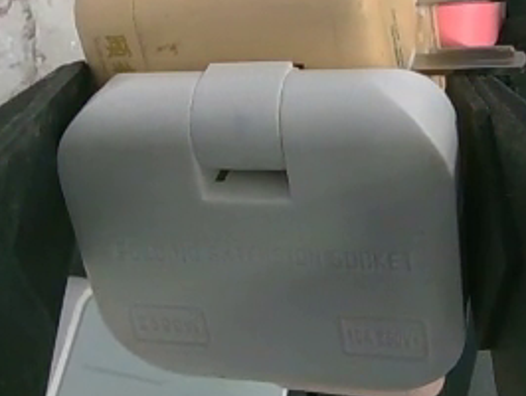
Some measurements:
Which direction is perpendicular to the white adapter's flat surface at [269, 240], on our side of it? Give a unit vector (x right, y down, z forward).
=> [-0.28, 0.54, -0.79]
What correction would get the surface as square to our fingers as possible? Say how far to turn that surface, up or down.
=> turn it 31° down
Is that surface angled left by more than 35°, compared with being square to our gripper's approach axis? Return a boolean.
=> false
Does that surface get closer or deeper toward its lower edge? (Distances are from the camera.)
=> deeper
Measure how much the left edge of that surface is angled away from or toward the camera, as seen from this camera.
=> 19° away from the camera
